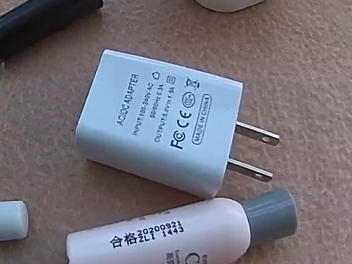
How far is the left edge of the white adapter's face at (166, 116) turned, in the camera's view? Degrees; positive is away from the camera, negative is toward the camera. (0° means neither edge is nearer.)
-2
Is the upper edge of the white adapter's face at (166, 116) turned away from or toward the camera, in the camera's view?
Away from the camera
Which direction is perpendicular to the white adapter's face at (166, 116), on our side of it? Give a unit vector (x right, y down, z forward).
[0.05, -0.37, -0.93]
